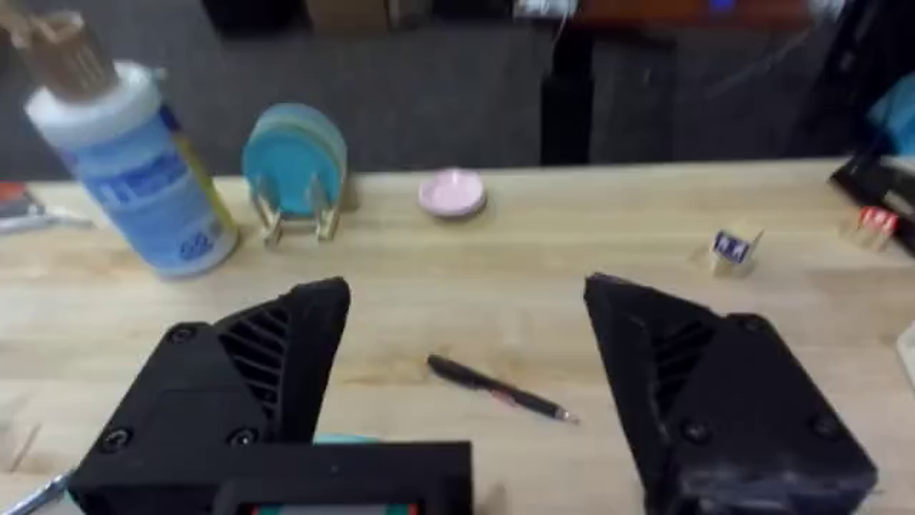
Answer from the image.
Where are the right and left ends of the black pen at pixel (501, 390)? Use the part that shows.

(580, 421) and (426, 361)

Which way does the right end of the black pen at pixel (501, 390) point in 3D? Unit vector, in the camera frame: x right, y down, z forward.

(0.89, 0.27, -0.36)

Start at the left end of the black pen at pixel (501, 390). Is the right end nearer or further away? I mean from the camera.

nearer

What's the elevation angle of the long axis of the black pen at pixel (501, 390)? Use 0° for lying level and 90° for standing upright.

1°

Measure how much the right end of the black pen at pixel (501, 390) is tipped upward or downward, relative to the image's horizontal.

downward by 21°

